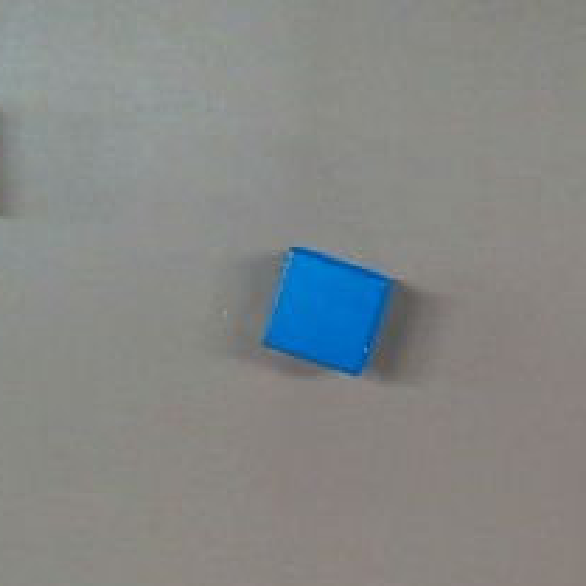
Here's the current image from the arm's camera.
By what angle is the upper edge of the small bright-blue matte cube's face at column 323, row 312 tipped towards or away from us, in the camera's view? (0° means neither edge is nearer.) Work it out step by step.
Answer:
Normal (right, down, forward): x=-0.18, y=0.04, z=-0.98
Result: 3 degrees towards us.
